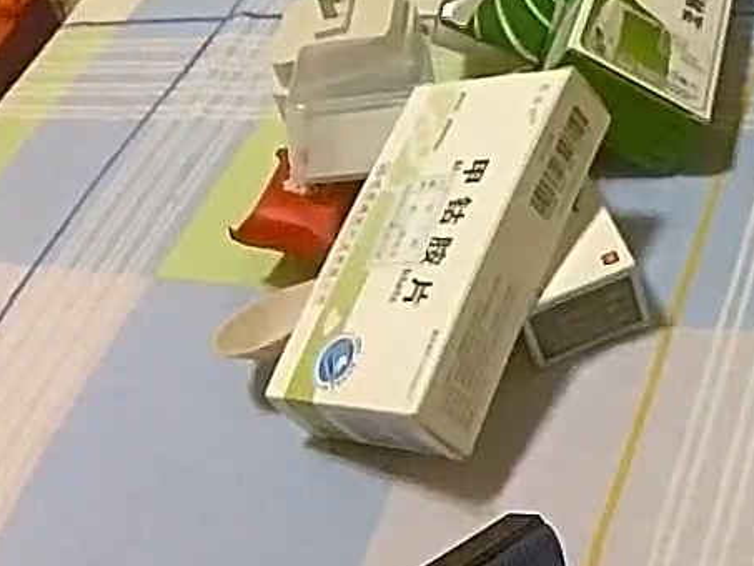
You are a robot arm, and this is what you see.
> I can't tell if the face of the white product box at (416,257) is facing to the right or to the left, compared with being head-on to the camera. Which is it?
Left.
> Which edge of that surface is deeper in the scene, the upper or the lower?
Upper.
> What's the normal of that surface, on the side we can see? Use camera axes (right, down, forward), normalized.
[-0.63, -0.53, -0.57]
